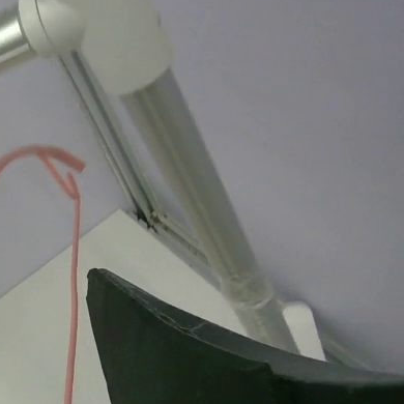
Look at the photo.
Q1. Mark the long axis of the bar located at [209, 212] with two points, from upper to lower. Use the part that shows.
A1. [144, 83] and [281, 357]

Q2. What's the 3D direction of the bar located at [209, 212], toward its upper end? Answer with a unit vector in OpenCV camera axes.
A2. x=-0.29, y=-0.64, z=-0.71

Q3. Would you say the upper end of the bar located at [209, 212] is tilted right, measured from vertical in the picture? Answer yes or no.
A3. no

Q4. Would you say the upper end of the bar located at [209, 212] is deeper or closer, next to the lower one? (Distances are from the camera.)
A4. closer

